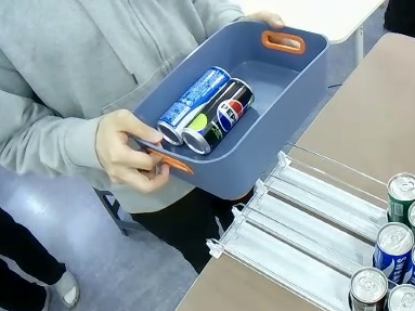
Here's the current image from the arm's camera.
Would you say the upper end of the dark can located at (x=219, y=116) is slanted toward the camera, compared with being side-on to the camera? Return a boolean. False
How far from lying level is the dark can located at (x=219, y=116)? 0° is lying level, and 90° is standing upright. 2 degrees.
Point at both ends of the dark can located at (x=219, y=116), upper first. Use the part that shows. (x=248, y=85) and (x=190, y=148)
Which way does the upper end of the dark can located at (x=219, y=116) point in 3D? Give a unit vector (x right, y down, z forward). x=0.60, y=-0.70, z=0.39
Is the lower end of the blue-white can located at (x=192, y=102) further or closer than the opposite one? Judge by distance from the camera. Closer.
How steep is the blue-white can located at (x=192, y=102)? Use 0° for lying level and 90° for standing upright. 0 degrees.
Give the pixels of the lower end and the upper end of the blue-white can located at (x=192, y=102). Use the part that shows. (x=160, y=135) and (x=225, y=70)
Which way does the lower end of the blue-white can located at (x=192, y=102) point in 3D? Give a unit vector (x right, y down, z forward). x=-0.61, y=0.71, z=-0.34
